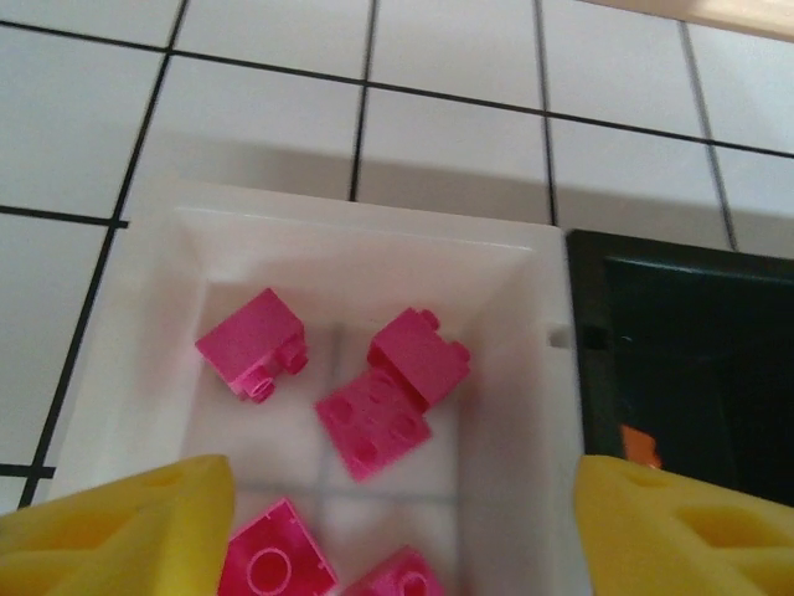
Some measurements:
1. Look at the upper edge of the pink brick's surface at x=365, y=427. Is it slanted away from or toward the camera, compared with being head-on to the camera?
Away from the camera.
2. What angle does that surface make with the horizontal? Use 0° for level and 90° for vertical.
7°.
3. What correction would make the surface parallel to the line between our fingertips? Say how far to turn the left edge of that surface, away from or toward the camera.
Turn it 2° away from the camera.
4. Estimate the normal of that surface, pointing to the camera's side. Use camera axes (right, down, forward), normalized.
(0.04, -0.42, -0.91)
